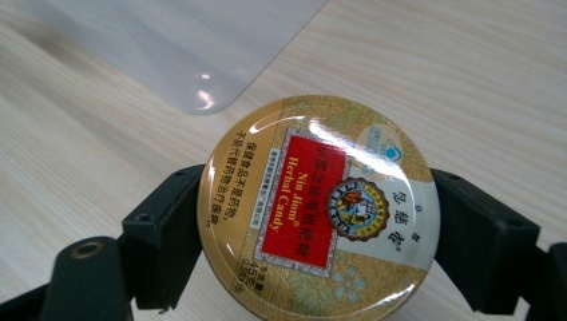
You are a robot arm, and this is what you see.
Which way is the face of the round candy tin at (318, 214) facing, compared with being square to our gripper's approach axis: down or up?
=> up
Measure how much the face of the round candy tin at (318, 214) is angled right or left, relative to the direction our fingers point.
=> 0°
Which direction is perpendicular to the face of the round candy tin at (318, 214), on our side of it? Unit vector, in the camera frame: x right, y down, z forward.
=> x=0.01, y=-0.30, z=-0.95
